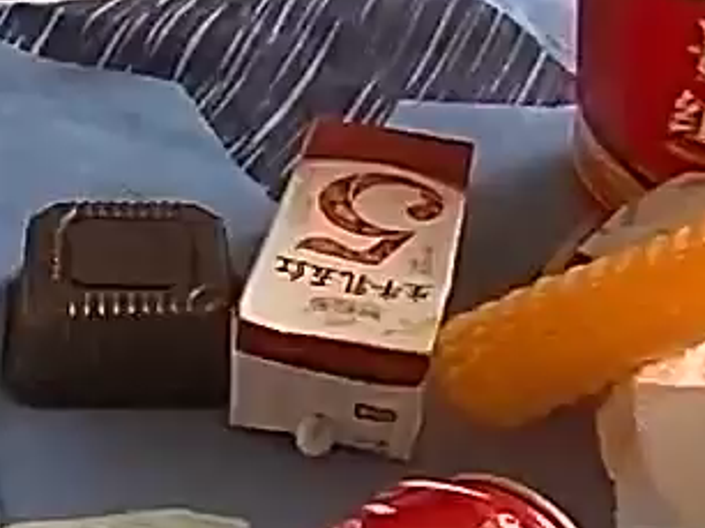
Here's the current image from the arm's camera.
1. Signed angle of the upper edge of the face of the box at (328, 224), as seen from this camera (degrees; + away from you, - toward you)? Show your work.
Normal (right, down, forward): [0.11, -0.81, -0.58]
Result: 56
